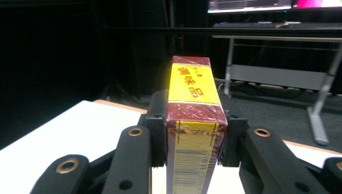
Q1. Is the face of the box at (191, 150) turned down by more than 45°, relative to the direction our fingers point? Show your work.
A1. Normal (right, down, forward): (-0.03, 0.63, -0.78)
Fingers: (-0.01, -0.31, 0.95)
Result: no

